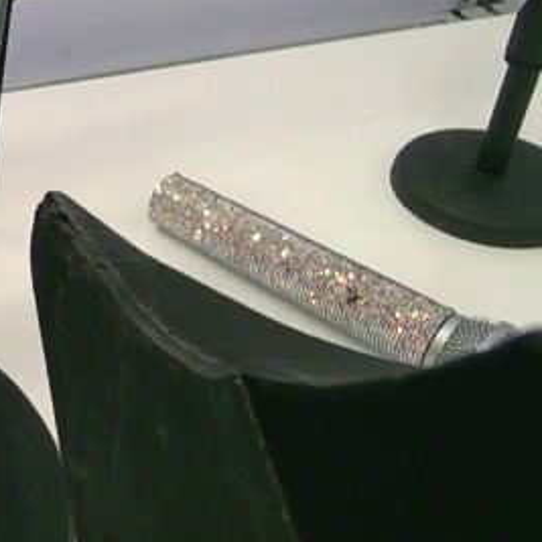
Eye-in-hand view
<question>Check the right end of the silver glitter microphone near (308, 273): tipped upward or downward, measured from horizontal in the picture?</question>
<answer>downward</answer>
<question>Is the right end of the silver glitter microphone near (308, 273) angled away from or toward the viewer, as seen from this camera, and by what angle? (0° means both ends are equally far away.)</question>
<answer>toward the viewer by 19 degrees</answer>
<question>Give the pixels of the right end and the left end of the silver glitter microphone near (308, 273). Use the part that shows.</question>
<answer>(497, 372) and (154, 193)</answer>
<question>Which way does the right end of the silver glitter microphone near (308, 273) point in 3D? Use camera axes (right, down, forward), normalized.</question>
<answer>x=0.82, y=0.45, z=-0.35</answer>
